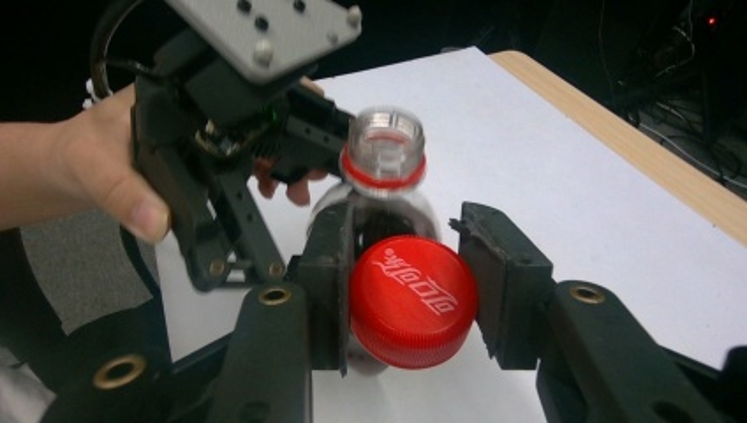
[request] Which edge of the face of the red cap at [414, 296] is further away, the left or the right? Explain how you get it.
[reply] Normal (right, down, forward): [0.10, -0.64, -0.76]
Result: The right edge.
